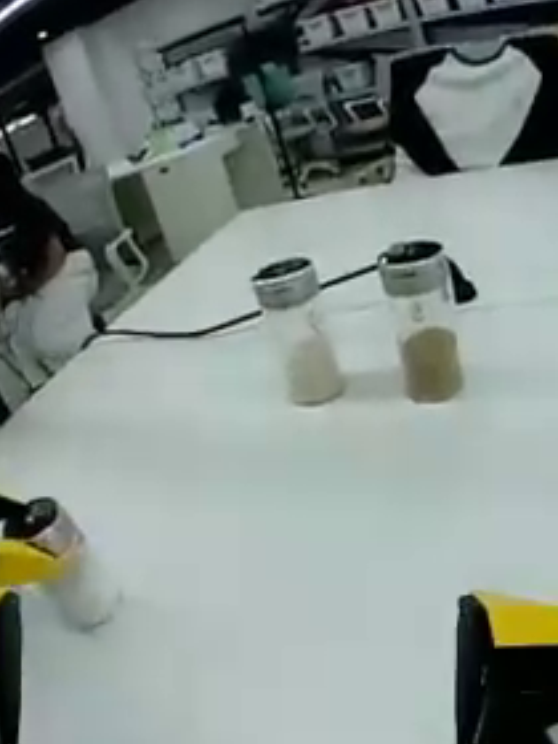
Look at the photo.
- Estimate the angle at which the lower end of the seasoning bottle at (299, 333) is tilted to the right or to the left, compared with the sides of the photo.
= 17 degrees to the right
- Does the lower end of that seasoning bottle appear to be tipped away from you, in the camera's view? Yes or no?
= Yes
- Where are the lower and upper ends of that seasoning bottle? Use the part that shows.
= (321, 404) and (277, 262)
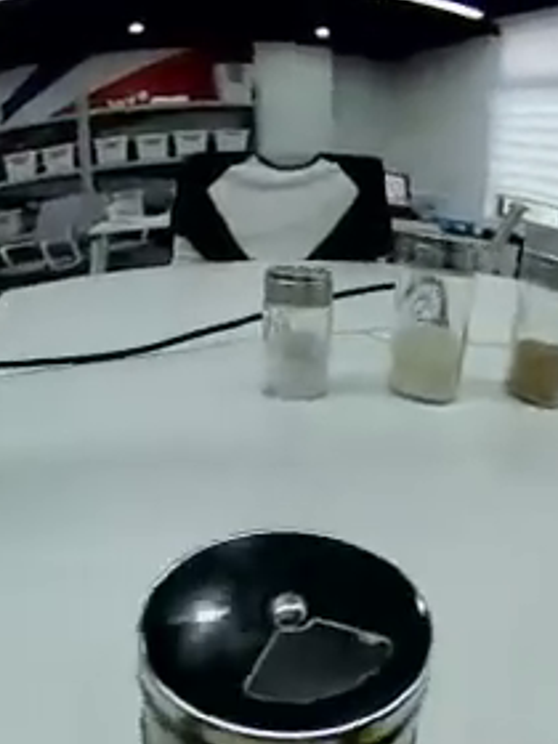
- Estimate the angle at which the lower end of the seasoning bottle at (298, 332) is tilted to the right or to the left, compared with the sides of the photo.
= 0 degrees
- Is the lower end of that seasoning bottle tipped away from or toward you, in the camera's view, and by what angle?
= 8 degrees away from me
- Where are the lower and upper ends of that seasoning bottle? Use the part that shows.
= (298, 400) and (298, 266)
